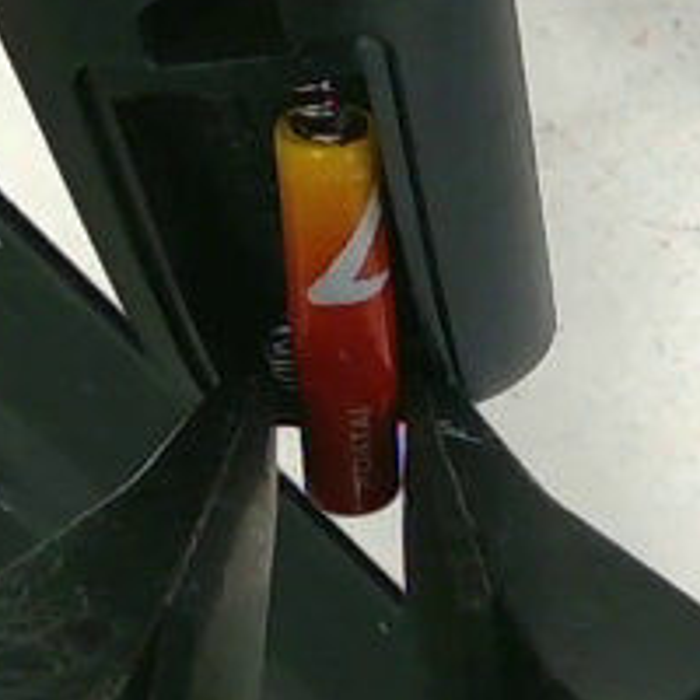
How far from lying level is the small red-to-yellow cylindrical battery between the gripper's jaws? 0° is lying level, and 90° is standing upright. 8°
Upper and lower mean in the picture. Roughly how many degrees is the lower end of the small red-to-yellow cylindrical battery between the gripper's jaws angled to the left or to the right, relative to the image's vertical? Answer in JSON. {"direction": "right", "degrees": 4}
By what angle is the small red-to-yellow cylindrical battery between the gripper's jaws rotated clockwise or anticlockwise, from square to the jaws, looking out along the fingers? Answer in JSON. {"direction": "anticlockwise", "degrees": 3}
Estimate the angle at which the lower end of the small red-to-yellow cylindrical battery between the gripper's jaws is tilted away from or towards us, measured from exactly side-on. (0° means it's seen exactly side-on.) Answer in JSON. {"direction": "away", "degrees": 41}
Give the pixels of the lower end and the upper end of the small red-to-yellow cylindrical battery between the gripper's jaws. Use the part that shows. [354, 513] and [326, 91]
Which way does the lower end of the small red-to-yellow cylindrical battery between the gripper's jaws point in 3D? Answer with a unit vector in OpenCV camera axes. x=0.05, y=0.74, z=0.67
